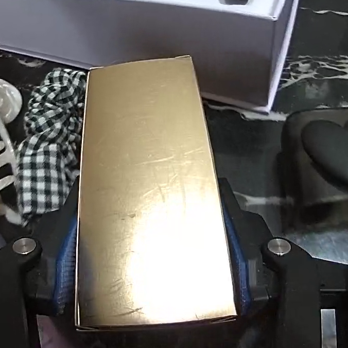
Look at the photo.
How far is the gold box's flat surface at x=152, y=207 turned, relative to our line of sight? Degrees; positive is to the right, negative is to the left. -9
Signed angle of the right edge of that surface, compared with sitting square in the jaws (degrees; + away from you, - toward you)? -8
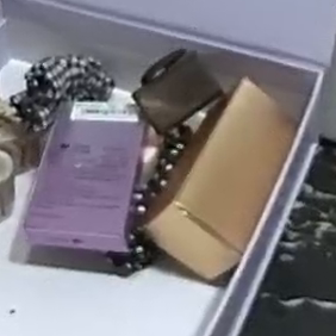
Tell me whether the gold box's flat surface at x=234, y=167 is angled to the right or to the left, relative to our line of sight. right
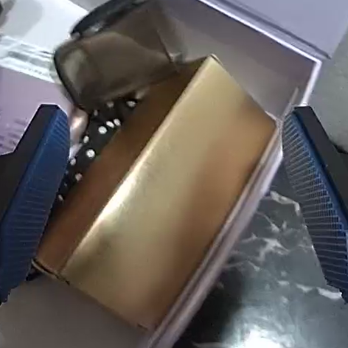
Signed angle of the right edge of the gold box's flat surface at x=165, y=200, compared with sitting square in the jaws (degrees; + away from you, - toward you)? 31
